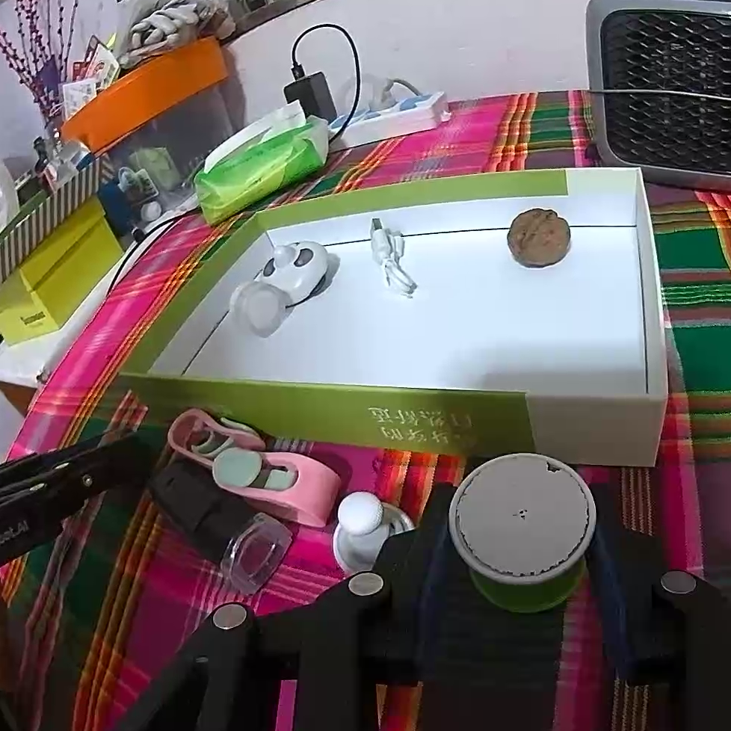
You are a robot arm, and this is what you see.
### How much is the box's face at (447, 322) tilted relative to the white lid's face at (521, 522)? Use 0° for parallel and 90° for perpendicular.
2°

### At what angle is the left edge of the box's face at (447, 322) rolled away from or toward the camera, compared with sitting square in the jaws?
away by 8°

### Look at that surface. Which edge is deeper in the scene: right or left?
left

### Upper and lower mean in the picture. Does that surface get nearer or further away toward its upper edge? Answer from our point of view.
further away

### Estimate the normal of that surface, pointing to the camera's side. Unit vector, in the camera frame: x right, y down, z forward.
(-0.37, -0.66, -0.65)

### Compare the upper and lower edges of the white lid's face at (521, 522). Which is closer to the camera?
lower

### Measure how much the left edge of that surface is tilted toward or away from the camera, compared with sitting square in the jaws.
away by 7°

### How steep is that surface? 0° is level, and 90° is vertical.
2°

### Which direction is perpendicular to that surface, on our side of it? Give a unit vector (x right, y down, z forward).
(-0.34, -0.67, -0.65)

